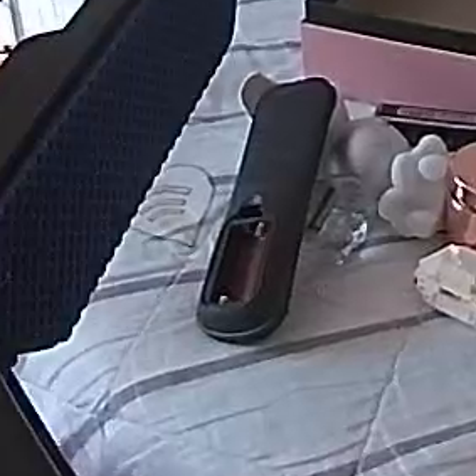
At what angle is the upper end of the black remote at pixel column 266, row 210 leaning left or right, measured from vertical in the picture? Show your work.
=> Ends: upper column 297, row 72; lower column 239, row 347
Result: Right by 12°
